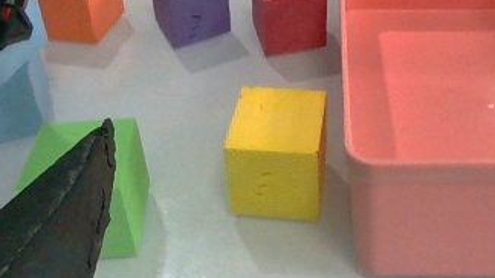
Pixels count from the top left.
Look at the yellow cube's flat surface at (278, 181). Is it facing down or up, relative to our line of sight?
Down.

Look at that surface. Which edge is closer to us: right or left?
Right.

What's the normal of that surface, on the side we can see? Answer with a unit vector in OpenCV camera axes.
(-0.20, 0.67, -0.71)

